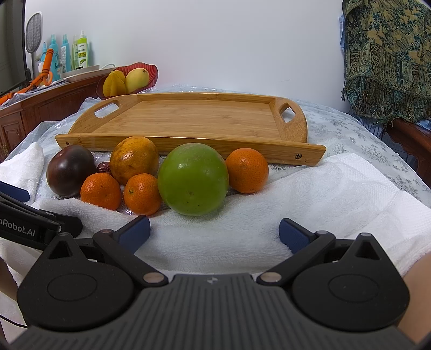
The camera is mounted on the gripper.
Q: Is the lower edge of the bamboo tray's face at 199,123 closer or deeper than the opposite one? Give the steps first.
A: Normal (right, down, forward): [0.00, -0.83, -0.56]
Result: closer
